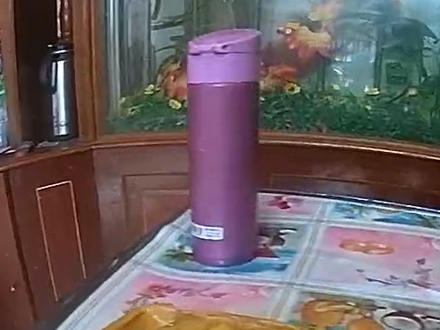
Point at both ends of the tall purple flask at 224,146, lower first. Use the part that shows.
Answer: 225,266 and 226,29
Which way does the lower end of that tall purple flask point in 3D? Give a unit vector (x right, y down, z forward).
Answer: [0.02, 0.98, 0.21]
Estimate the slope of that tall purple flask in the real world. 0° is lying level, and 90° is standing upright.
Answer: 90 degrees
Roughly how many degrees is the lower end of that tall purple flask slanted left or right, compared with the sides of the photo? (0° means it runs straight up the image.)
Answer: 0 degrees
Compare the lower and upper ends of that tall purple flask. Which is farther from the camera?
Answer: The lower end
